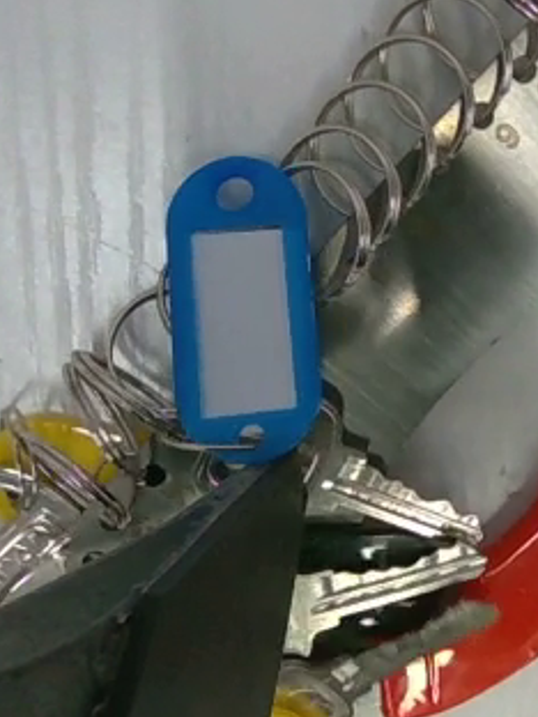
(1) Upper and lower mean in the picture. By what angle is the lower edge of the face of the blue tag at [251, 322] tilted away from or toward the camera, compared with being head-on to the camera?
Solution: 3° toward
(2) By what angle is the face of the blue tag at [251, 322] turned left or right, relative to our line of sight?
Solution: 1° left
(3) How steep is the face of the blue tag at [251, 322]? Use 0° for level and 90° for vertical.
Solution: 16°
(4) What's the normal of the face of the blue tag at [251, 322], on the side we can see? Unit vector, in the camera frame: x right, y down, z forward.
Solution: [-0.01, -0.02, -1.00]
